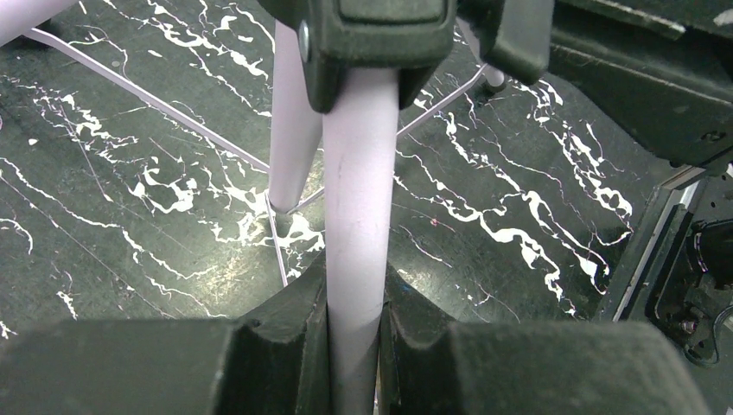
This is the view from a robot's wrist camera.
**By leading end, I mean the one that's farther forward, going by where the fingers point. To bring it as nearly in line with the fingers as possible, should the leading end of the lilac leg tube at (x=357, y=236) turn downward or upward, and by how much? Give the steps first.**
Ends: upper (x=366, y=68); lower (x=348, y=414)
Axis, lower to upper (right, down, forward): x=0.06, y=-0.86, z=-0.50
Fingers: x=-0.01, y=-0.76, z=0.65
Result: Turn it downward by 70 degrees

